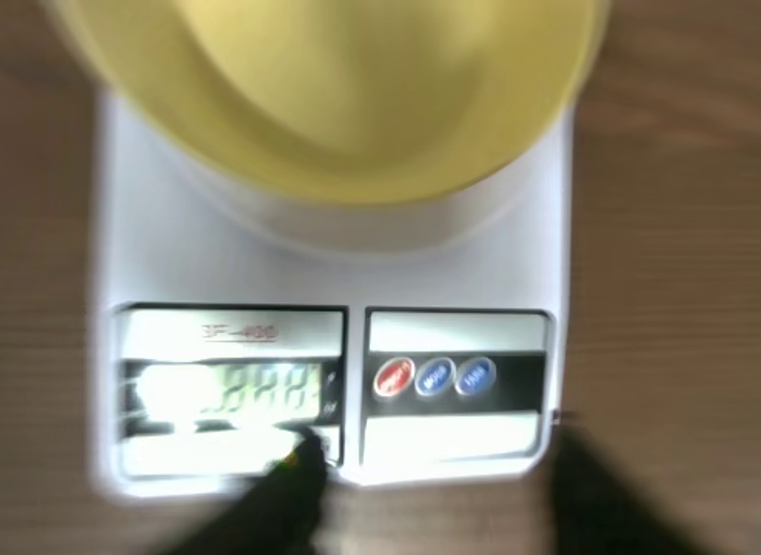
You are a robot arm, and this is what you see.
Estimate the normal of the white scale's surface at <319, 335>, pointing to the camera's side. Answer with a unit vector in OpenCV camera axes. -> x=0.13, y=0.07, z=-0.99
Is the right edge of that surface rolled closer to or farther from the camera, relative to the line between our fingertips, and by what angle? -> Farther by 15°
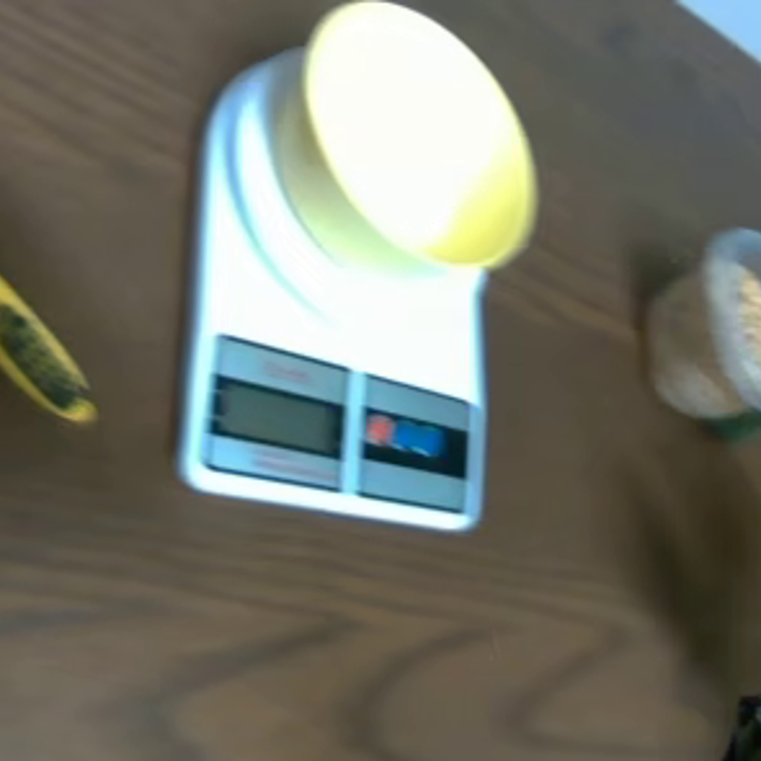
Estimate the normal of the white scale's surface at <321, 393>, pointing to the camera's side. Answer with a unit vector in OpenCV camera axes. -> x=0.61, y=-0.19, z=-0.77
